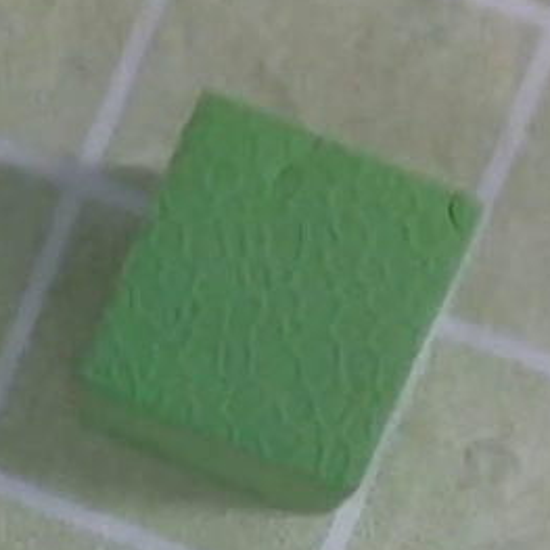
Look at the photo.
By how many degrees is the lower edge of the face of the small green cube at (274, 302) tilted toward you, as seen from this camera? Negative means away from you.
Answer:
12
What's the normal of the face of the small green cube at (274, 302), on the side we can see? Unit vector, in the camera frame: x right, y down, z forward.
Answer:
x=0.10, y=-0.23, z=-0.97
